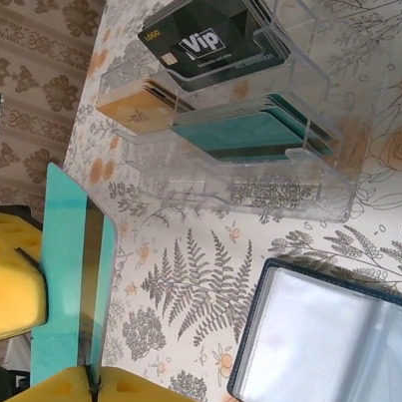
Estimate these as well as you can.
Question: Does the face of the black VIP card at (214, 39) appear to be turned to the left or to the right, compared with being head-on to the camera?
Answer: left

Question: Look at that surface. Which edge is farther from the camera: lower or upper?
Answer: lower

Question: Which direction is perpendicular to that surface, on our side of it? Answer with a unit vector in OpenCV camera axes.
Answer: (-0.52, 0.76, -0.39)

